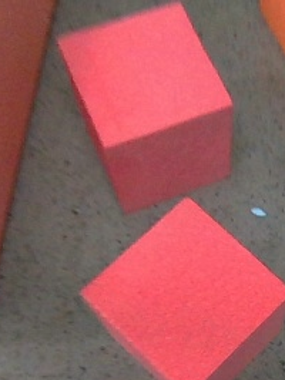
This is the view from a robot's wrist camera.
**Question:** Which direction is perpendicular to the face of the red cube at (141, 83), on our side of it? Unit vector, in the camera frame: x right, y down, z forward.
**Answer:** x=-0.11, y=-0.53, z=-0.84

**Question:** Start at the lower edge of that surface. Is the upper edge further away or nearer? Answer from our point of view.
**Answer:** Further away.

